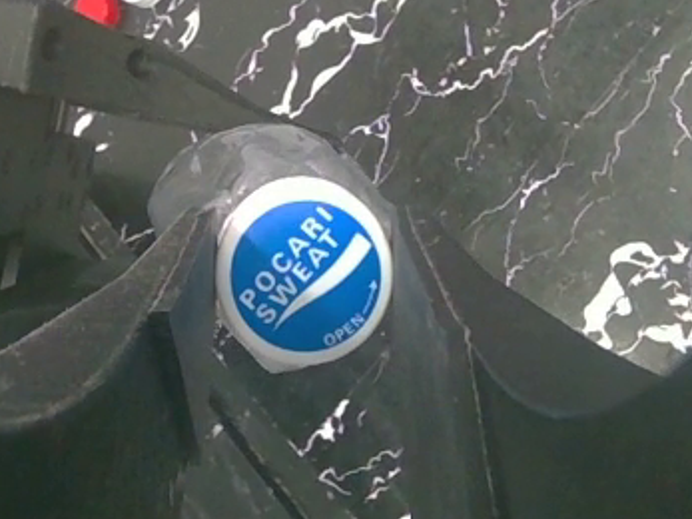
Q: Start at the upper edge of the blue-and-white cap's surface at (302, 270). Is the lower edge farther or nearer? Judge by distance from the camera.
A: Farther.
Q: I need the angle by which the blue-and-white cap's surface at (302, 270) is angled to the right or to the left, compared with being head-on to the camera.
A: To the right by 2 degrees.
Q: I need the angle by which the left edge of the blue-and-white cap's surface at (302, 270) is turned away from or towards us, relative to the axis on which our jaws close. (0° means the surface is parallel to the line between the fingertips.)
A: Towards us by 2 degrees.
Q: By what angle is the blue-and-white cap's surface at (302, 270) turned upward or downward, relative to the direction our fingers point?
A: Upward by 44 degrees.
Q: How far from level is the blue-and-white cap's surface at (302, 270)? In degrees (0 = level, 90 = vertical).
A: 34 degrees.
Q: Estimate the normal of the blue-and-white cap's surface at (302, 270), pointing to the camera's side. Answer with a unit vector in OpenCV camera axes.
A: x=0.08, y=0.26, z=-0.96
